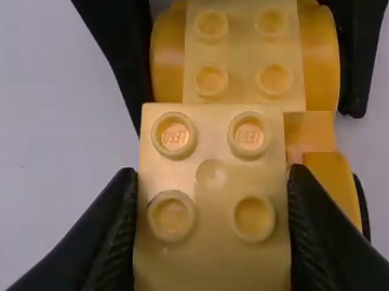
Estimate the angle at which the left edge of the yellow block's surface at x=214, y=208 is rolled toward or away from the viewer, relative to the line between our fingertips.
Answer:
Away from the viewer by 1°.
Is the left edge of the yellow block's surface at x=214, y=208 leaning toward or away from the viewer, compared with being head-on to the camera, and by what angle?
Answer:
Away from the viewer by 1°.
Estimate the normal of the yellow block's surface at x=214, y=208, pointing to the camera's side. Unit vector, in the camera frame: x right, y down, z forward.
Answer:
(-0.06, -0.23, -0.97)
